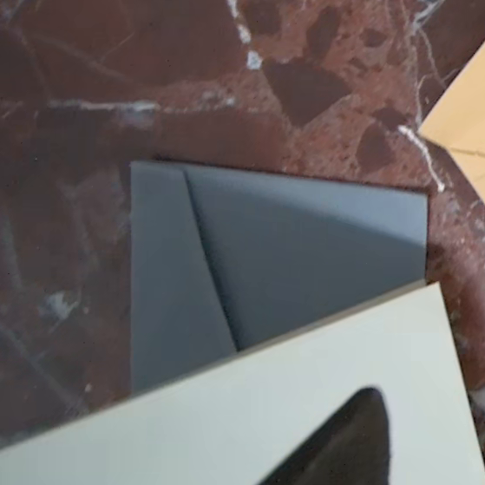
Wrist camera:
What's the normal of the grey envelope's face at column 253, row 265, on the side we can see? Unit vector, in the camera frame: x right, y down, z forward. x=-0.57, y=0.29, z=-0.77
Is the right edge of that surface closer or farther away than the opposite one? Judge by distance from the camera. Closer.
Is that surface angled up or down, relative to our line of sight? Down.
